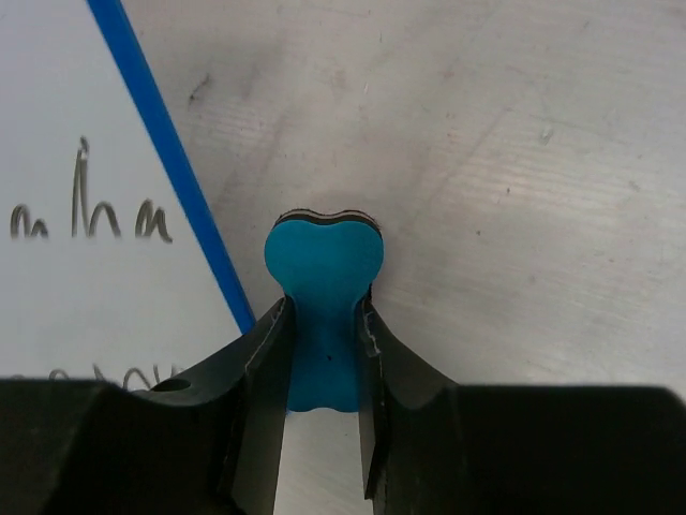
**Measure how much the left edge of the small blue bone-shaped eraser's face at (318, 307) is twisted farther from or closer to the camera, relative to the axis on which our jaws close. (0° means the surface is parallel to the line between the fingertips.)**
Closer by 1°.

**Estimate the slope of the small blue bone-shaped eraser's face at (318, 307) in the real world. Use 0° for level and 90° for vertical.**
26°.

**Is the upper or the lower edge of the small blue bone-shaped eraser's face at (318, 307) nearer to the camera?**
Upper.

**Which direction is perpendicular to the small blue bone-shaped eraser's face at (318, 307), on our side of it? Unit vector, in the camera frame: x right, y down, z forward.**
[0.02, 0.35, -0.94]

